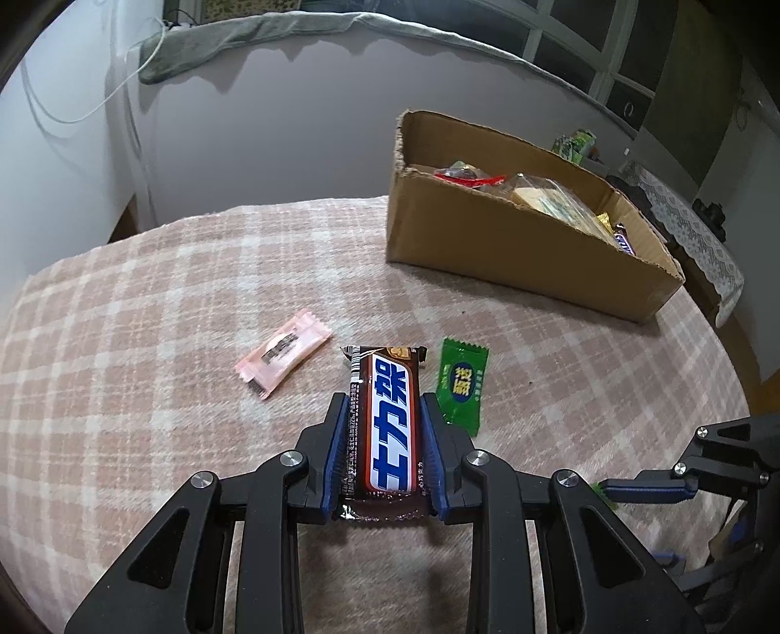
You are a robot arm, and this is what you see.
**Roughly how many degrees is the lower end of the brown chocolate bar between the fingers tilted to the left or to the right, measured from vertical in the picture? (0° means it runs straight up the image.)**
Left by 1°.

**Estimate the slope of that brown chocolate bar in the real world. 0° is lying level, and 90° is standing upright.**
1°.

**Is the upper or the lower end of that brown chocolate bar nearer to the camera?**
Lower.

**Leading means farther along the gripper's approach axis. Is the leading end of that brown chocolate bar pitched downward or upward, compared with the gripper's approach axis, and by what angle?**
Up by 37°.

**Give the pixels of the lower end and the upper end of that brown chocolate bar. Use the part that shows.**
(x=383, y=520) and (x=385, y=346)

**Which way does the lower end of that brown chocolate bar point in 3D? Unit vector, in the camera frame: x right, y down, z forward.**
(0.00, 0.78, -0.63)

